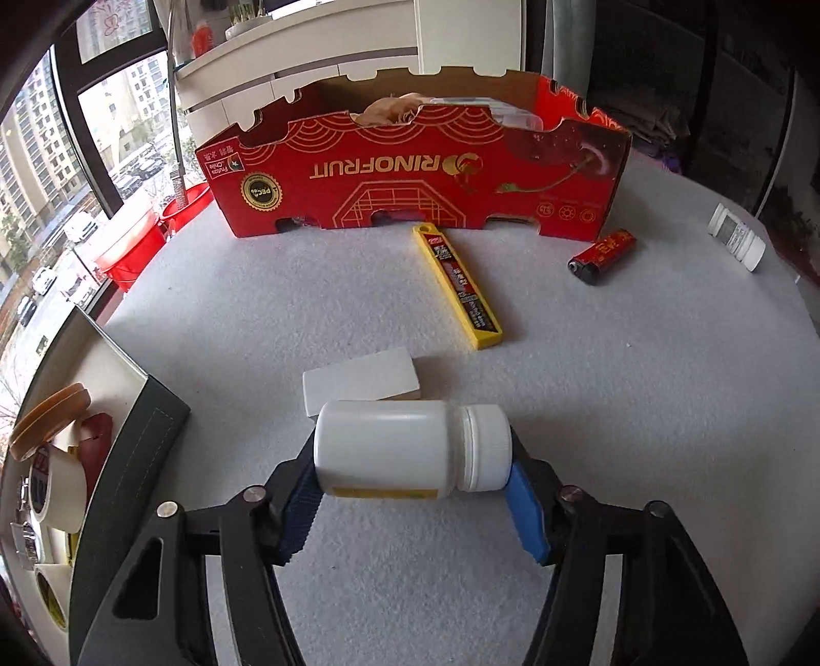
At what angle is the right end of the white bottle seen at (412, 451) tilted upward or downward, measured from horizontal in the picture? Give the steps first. Ends: right (511, 447); left (314, 448)
Result: 0°
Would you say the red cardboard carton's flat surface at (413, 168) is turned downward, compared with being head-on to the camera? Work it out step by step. Normal (right, down, forward): x=-0.12, y=0.82, z=-0.55
Result: yes
